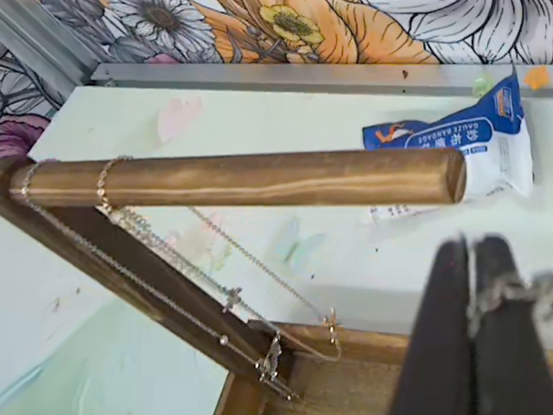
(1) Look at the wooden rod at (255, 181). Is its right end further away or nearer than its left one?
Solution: Nearer
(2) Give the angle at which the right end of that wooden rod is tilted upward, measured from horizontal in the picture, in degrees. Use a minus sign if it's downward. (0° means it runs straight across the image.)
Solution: 1
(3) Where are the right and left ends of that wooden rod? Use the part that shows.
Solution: (464, 176) and (5, 186)
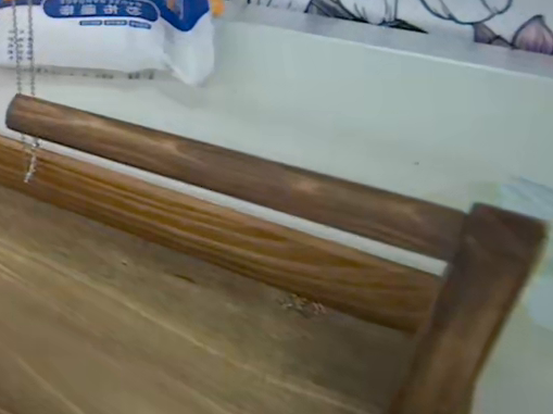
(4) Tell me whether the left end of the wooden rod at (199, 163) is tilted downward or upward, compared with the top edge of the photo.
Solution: Upward
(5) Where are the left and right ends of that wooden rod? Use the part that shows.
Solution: (7, 109) and (460, 237)
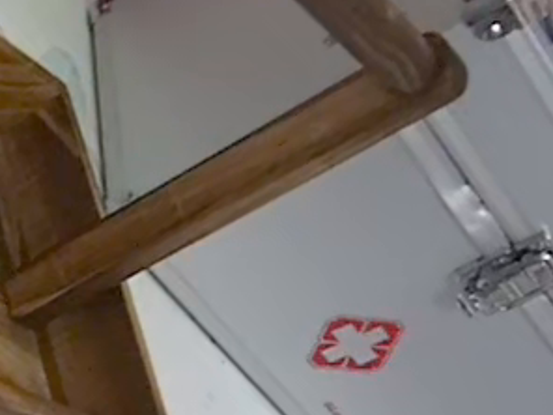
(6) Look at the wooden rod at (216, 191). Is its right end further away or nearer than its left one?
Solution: Nearer
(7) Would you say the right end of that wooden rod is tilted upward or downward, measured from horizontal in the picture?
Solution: Upward
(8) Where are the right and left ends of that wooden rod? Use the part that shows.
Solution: (458, 55) and (9, 308)
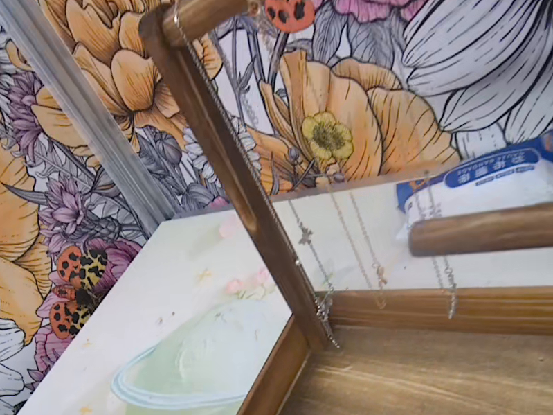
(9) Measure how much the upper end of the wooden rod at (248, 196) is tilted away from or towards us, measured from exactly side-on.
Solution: 25 degrees towards us
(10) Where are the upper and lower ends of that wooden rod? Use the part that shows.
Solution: (151, 10) and (325, 347)
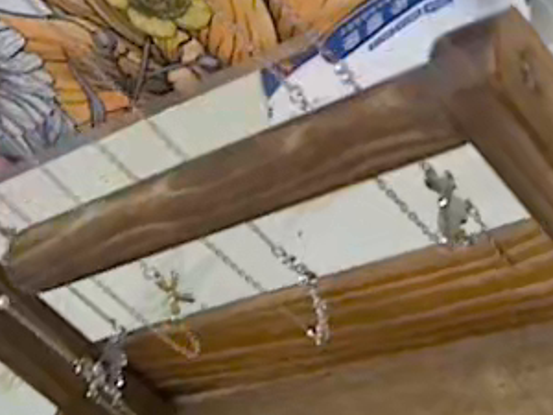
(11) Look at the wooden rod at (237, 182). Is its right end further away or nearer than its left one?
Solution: Nearer
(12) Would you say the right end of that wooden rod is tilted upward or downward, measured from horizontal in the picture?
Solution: Upward
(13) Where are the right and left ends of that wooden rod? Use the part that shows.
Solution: (453, 100) and (7, 269)
